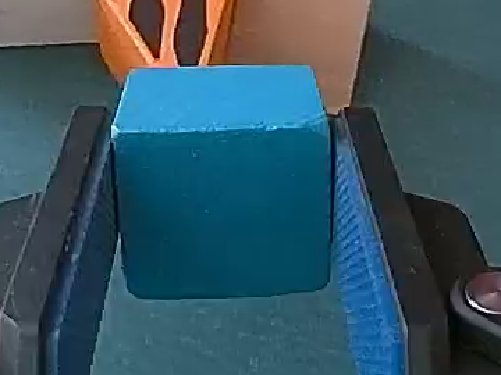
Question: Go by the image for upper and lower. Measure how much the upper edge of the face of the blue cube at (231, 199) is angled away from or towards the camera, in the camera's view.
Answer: 30° towards

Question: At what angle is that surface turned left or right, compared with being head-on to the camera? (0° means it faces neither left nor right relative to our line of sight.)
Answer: 1° right

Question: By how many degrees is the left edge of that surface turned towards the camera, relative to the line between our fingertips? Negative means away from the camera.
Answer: 0

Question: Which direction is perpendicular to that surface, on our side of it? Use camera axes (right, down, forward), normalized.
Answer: x=0.04, y=0.49, z=-0.87

